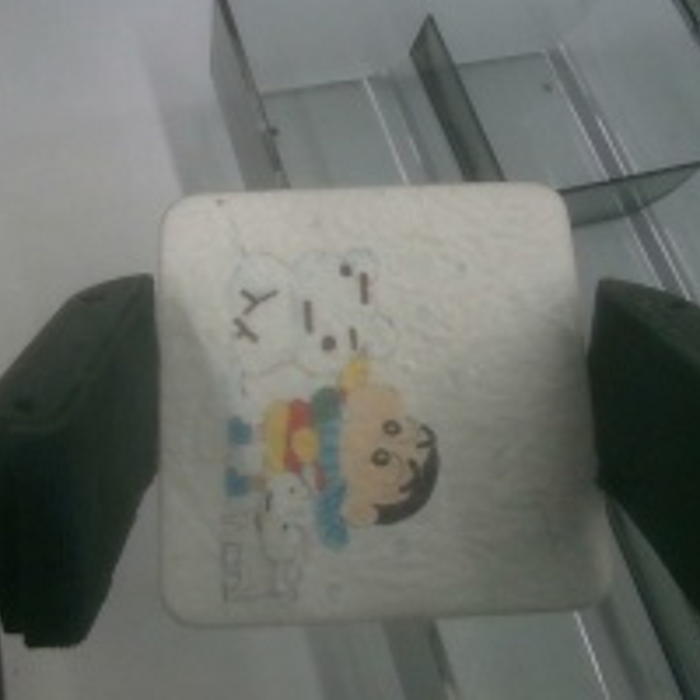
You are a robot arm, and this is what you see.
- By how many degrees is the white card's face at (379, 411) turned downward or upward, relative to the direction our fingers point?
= Upward by 29°.
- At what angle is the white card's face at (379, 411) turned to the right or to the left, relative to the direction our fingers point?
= To the right by 1°.
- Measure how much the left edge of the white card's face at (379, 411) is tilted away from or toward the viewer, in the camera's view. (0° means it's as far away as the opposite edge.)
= Toward the viewer by 6°.
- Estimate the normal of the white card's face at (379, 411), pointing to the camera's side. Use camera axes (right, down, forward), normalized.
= (0.07, -0.11, -0.99)
